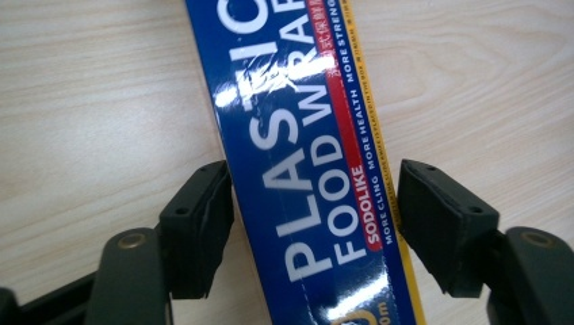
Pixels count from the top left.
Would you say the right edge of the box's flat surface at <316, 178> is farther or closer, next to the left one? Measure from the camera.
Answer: Farther.
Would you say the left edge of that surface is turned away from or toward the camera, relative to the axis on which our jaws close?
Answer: Toward the camera.
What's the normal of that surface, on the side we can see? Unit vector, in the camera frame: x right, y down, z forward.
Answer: (0.19, -0.01, -0.98)
